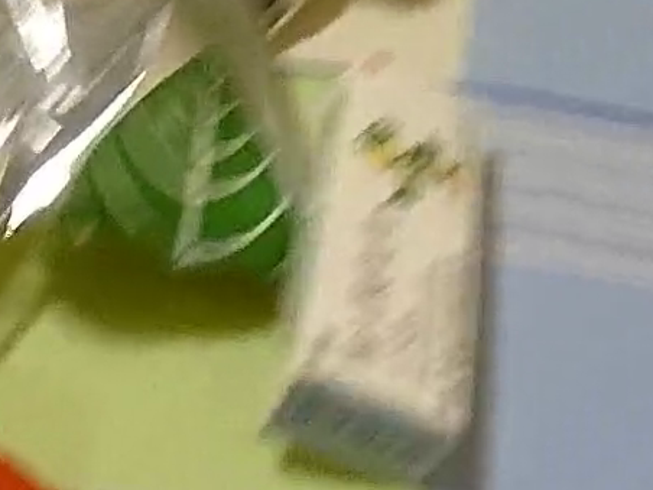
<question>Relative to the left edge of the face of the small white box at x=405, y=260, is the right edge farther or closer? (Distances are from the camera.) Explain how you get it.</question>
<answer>Normal (right, down, forward): x=0.34, y=-0.66, z=-0.67
Result: farther</answer>
